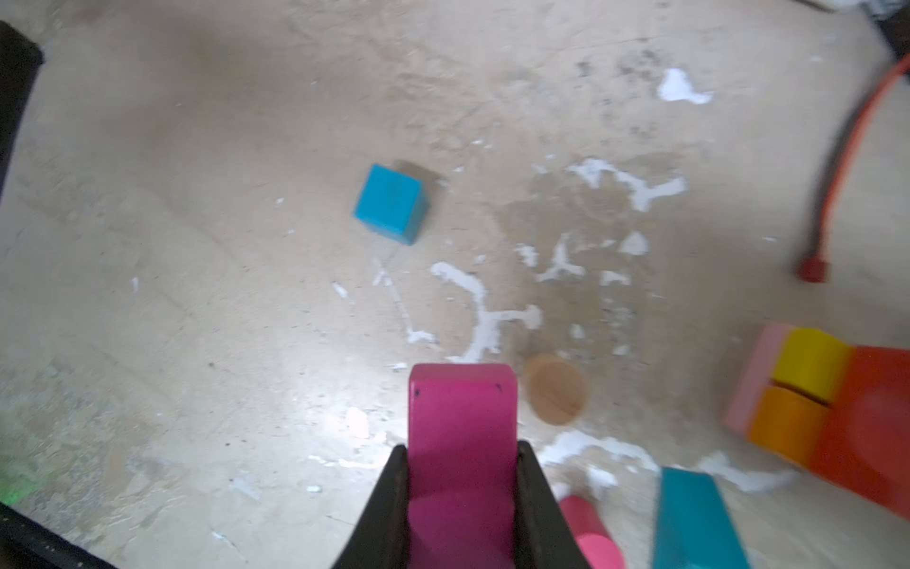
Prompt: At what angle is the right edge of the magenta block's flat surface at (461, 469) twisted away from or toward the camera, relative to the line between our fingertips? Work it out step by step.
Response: Normal (right, down, forward): x=0.02, y=-0.06, z=-1.00
Line between the fingertips: x=1.00, y=0.00, z=0.01
Result: 0°.

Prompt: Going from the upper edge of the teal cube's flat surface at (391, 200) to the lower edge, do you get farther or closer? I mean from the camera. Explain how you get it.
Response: Normal (right, down, forward): x=-0.03, y=-0.09, z=-1.00
Result: Closer.

